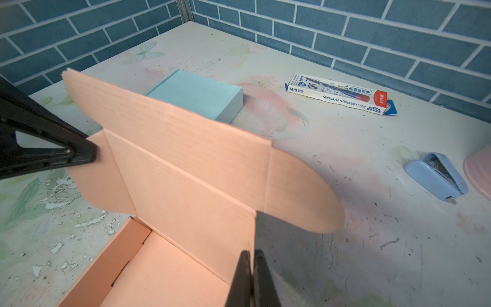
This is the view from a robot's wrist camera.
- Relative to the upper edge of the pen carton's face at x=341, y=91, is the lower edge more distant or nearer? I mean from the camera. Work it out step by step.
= Normal (right, down, forward): x=-0.05, y=-0.63, z=-0.77
Result: nearer
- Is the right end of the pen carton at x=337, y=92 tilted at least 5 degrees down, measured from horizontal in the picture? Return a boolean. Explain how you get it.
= Ends: right x=399, y=108; left x=286, y=80
Result: true
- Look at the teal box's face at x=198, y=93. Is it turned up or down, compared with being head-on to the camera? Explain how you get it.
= Normal (right, down, forward): x=-0.05, y=-0.60, z=-0.80
Result: up
